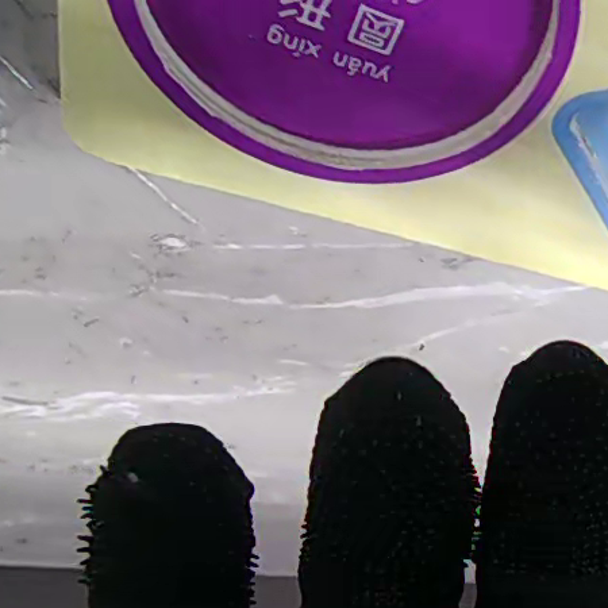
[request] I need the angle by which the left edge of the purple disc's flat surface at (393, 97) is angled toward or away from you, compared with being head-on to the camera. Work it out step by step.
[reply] Normal (right, down, forward): x=-0.06, y=0.85, z=-0.52
Result: away by 2 degrees
